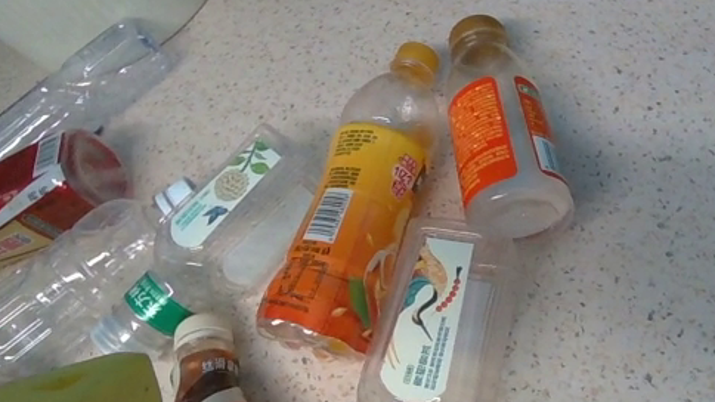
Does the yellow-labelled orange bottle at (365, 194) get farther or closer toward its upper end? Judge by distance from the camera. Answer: farther
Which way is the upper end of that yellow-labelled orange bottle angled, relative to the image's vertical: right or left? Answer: right
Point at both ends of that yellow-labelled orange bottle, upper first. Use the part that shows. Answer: (423, 44) and (305, 351)
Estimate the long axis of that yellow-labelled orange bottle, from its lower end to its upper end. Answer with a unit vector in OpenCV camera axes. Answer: [0.33, -0.85, 0.41]
